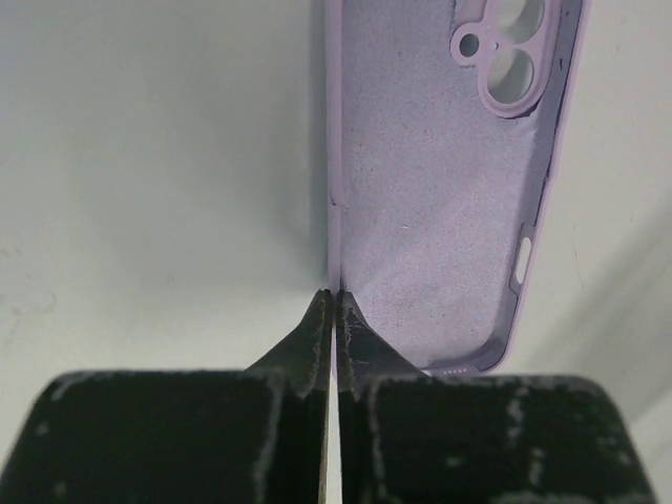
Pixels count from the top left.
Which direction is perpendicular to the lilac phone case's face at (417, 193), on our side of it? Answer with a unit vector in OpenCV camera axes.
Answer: x=0.28, y=0.45, z=-0.85
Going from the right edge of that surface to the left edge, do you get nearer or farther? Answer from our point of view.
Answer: Nearer.
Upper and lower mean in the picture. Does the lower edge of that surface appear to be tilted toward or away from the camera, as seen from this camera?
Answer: Away.
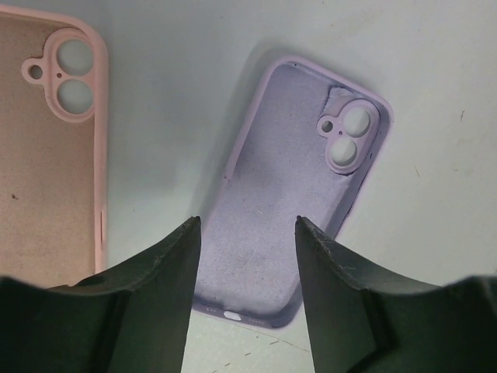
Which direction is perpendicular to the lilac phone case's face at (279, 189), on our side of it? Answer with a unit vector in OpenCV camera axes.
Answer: x=0.13, y=0.28, z=-0.95
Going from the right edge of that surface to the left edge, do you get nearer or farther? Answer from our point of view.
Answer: Nearer.
